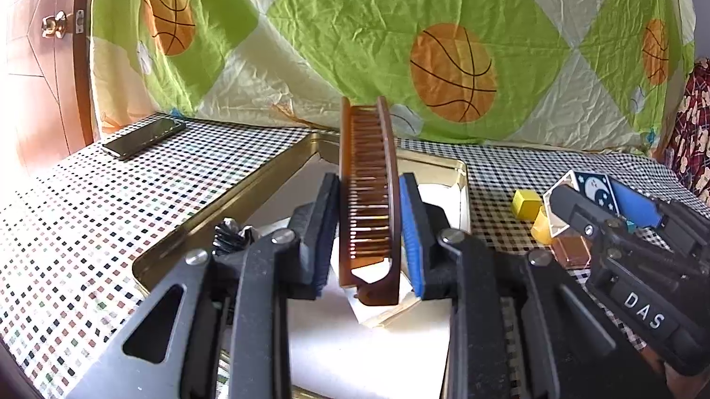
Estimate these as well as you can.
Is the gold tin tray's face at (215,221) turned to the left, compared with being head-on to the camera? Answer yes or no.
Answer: No
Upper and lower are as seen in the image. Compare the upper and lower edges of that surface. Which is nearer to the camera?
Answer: Upper
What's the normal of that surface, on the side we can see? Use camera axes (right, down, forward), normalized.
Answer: (0.95, 0.21, -0.24)
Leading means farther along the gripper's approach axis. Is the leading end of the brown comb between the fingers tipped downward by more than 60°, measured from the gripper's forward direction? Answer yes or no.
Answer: No
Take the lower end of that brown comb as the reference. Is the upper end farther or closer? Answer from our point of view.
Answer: Farther
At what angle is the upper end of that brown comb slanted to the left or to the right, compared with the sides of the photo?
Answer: 0°
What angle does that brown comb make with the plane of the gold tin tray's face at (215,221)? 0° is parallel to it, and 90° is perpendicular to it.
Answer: 15°
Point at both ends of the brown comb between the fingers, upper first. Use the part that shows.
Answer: (368,96) and (370,306)
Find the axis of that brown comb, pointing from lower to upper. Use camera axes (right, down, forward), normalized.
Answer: (0.01, -0.96, 0.29)
